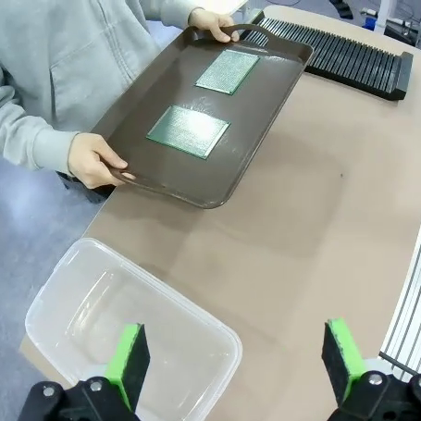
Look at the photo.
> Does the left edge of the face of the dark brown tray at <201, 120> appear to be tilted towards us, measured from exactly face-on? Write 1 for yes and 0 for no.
0
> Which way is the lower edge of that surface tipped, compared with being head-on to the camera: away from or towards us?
Towards us.
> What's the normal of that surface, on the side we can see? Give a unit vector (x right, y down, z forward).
x=-0.21, y=-0.46, z=-0.86
